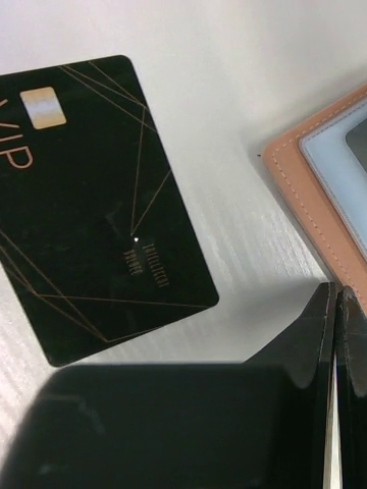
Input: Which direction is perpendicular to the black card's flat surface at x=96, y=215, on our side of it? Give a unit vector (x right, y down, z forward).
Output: x=0.02, y=0.05, z=-1.00
